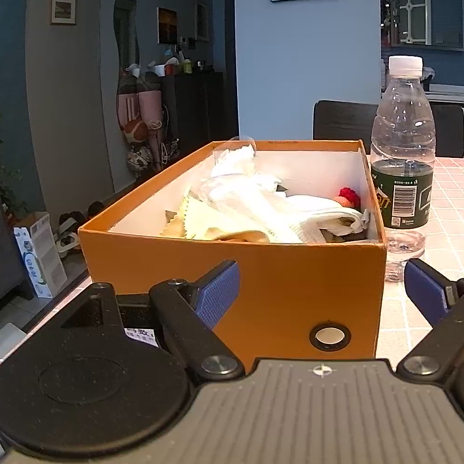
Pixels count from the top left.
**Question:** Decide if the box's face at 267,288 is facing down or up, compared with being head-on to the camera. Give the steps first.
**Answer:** Normal (right, down, forward): x=-0.33, y=0.42, z=-0.85
Result: Down.

